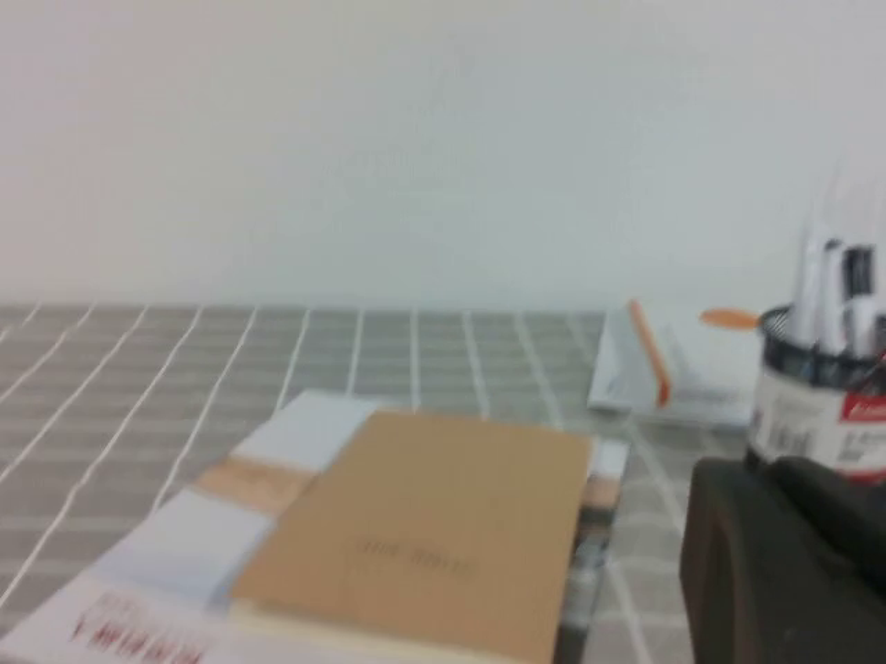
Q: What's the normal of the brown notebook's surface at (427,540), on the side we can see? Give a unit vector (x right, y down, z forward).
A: (0.02, -0.93, -0.37)
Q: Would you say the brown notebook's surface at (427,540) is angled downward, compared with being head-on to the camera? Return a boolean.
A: false
